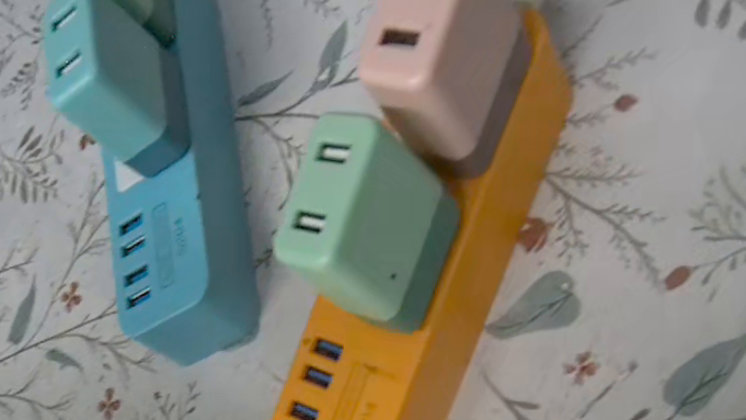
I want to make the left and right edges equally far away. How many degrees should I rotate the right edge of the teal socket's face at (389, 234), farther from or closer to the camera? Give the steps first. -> Normal (right, down, forward): x=0.70, y=0.11, z=-0.71
Result: turn it closer to the camera by 46 degrees
